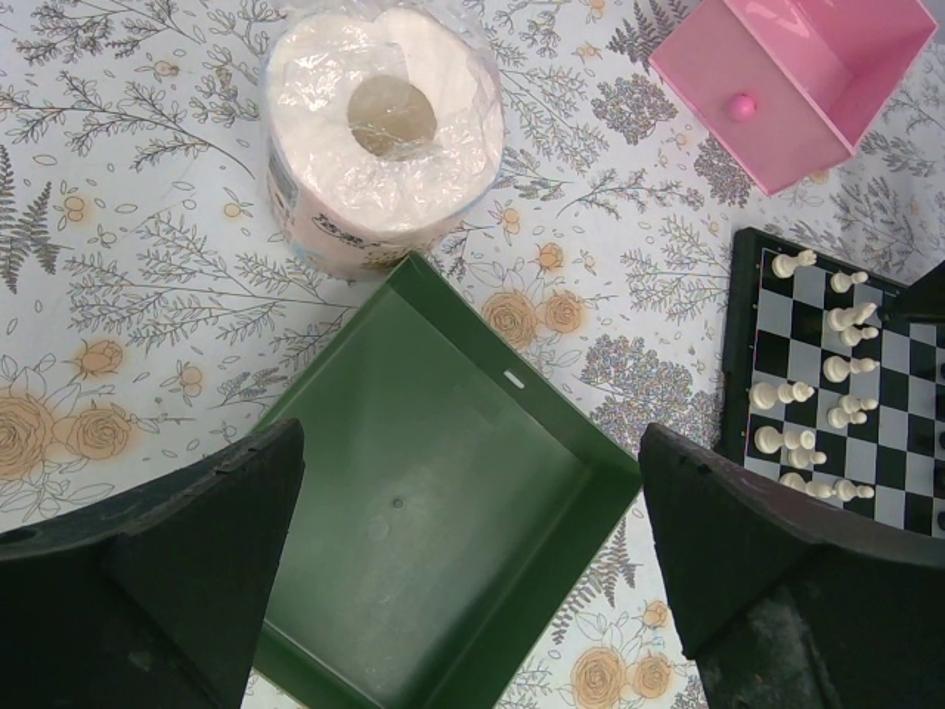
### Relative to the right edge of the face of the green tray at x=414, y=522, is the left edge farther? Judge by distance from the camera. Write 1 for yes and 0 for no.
0

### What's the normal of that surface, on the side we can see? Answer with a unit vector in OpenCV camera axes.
[0.32, -0.13, -0.94]

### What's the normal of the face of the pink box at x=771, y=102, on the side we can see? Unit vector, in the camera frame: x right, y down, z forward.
[-0.60, 0.74, -0.30]

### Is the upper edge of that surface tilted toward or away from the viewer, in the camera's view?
toward the viewer

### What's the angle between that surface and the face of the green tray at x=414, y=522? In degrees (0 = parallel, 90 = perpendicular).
90°

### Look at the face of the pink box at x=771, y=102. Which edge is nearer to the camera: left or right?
the right edge

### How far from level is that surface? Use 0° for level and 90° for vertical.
89°

